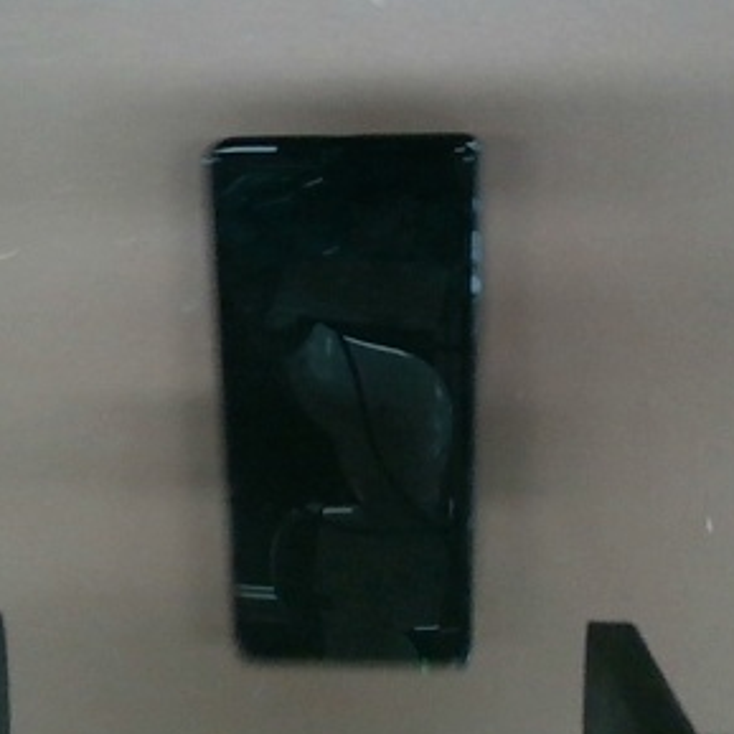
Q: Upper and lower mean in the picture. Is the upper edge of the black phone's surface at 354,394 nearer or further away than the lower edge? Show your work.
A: Normal (right, down, forward): x=-0.07, y=0.36, z=-0.93
Result: nearer
